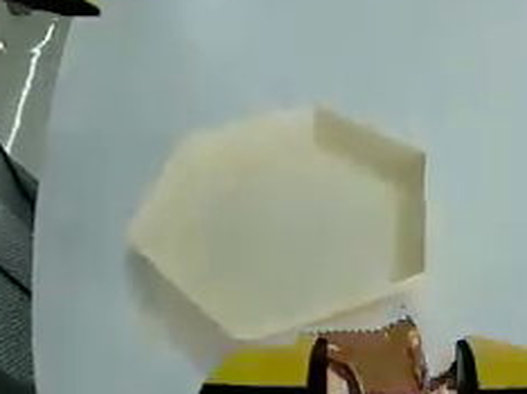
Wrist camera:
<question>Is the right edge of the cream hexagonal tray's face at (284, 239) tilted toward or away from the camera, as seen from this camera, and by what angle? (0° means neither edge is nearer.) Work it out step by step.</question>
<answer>Normal (right, down, forward): x=-0.13, y=-0.71, z=-0.70
Result: 8 deg toward</answer>
